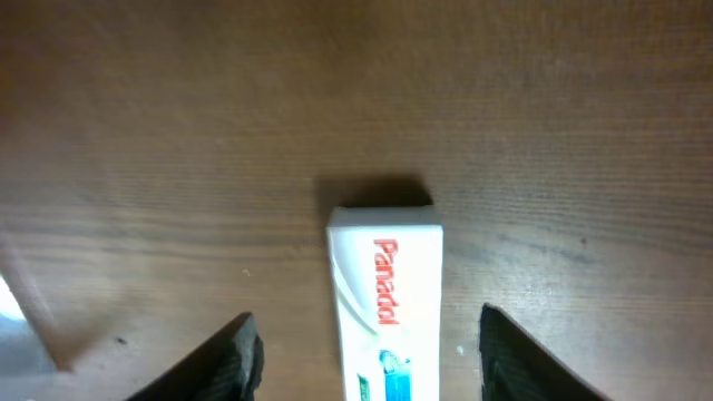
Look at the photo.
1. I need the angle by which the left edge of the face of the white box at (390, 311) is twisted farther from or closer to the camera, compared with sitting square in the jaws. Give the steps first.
Normal (right, down, forward): [-0.05, 0.37, -0.93]
Line between the fingertips: [1.00, 0.01, 0.00]
Result: 3° farther
